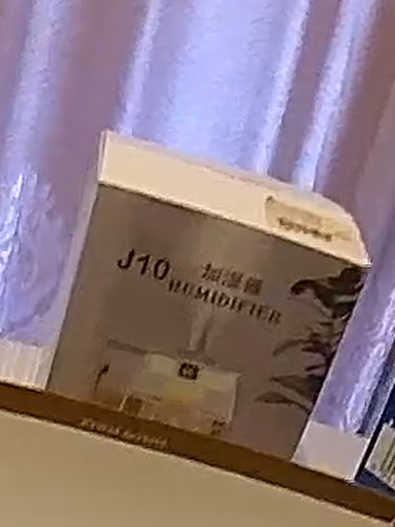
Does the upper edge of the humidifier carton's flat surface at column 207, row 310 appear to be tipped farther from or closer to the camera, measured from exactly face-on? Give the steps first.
Normal (right, down, forward): x=0.05, y=0.30, z=-0.95
Result: Closer
